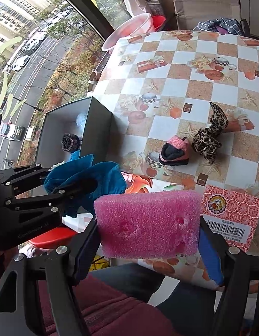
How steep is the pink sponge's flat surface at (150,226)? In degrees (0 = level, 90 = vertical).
21°.

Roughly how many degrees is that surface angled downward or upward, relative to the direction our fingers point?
Upward by 9°.

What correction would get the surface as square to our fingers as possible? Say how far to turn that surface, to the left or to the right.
Turn it to the right by 4°.

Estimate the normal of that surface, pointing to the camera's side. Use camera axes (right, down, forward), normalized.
[-0.18, 0.05, -0.98]

